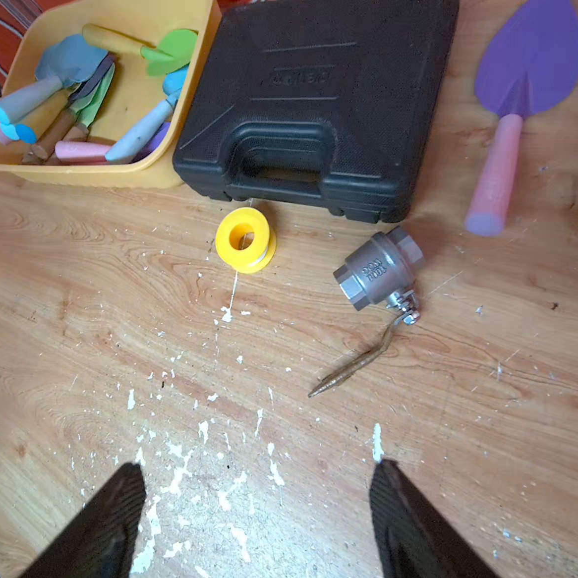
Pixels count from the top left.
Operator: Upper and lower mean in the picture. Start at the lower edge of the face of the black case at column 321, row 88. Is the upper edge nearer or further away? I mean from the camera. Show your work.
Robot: Normal (right, down, forward): (-0.29, -0.26, -0.92)
Result: further away
